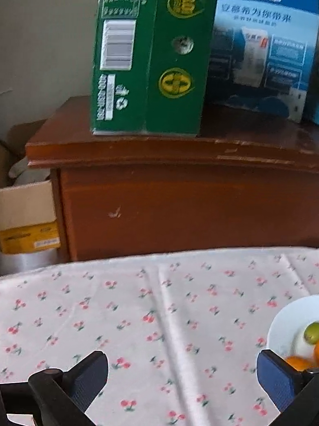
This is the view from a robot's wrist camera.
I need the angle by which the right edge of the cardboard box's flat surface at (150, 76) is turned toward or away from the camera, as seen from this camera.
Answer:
1 deg away
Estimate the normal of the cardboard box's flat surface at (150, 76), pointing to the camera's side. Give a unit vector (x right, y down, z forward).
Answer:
(0.06, 0.48, -0.88)
